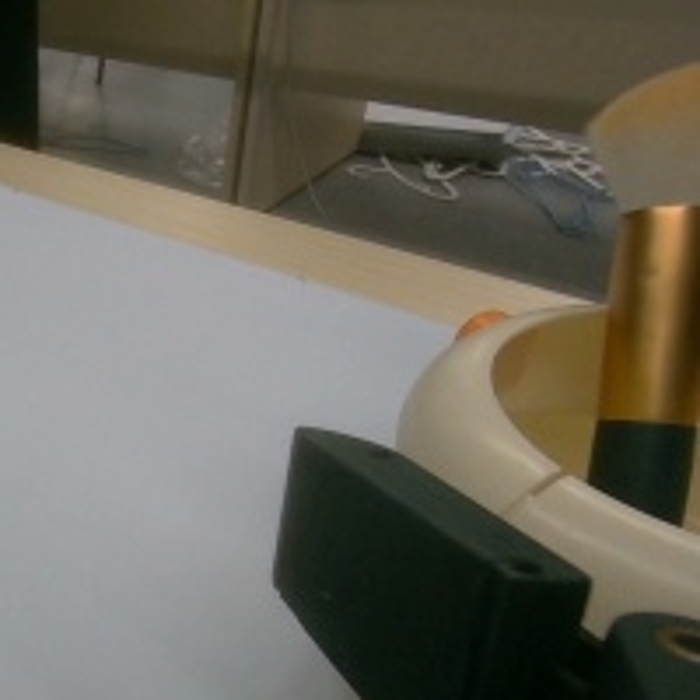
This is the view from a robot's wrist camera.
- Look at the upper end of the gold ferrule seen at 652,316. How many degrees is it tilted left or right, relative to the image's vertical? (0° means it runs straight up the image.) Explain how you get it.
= Ends: upper 661,207; lower 645,421
Result: right by 4°
